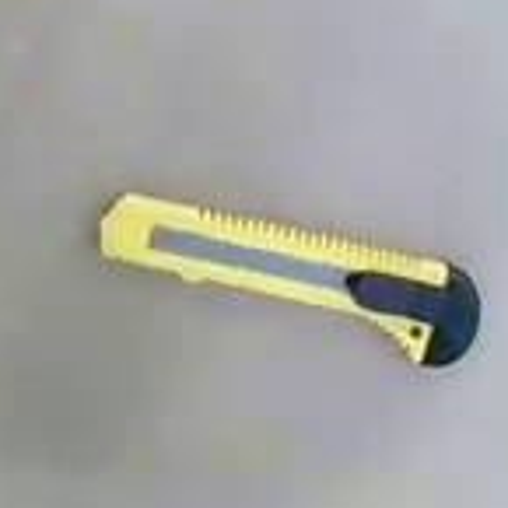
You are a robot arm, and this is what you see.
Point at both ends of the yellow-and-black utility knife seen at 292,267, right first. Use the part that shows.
480,317 and 103,220
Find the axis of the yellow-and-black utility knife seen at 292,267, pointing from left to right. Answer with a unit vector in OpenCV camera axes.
[0.95, 0.23, 0.20]
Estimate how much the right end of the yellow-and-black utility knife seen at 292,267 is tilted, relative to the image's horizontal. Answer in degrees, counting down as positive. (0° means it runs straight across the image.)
14
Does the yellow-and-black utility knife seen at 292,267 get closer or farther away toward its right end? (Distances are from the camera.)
farther away
